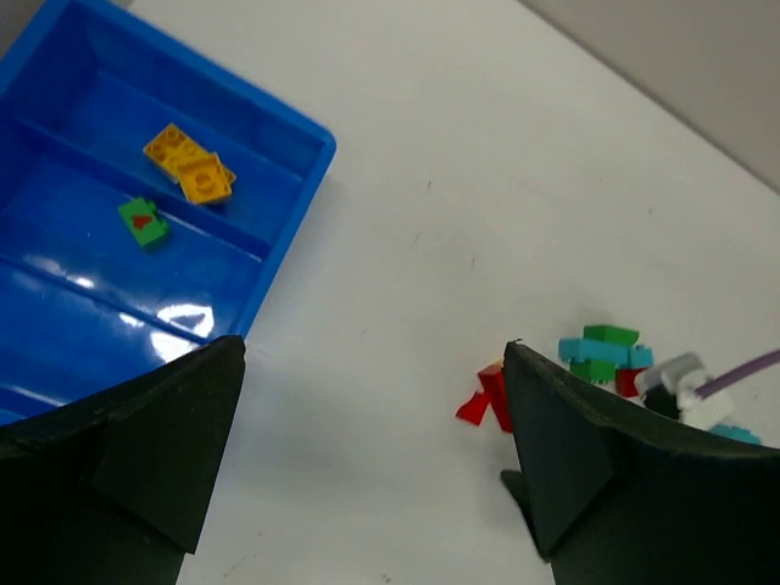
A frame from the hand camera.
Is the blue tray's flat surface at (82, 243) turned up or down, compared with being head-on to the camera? up
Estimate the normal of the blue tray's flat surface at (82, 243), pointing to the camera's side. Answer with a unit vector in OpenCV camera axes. x=0.36, y=-0.13, z=-0.92
